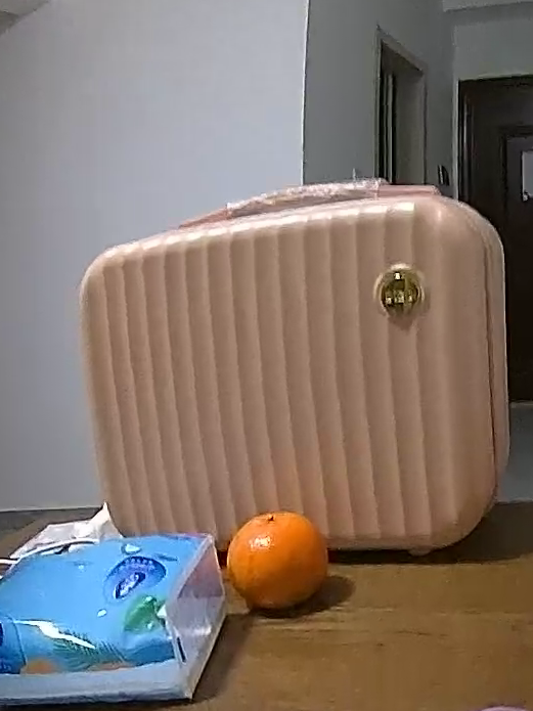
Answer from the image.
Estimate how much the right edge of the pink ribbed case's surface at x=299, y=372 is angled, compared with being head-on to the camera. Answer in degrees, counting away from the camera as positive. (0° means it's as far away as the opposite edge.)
-22

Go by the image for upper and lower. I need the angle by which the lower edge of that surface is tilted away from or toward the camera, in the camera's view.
9 degrees away

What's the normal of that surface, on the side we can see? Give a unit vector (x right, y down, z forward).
x=-0.42, y=0.13, z=-0.90

